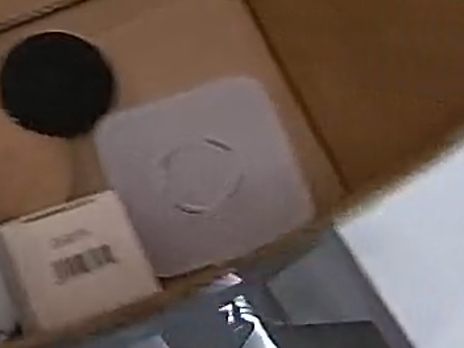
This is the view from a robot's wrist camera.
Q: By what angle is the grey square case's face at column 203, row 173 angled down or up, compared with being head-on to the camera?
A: Up by 7 deg.
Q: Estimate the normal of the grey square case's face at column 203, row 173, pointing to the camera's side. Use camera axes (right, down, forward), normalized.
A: x=0.01, y=-0.12, z=-0.99
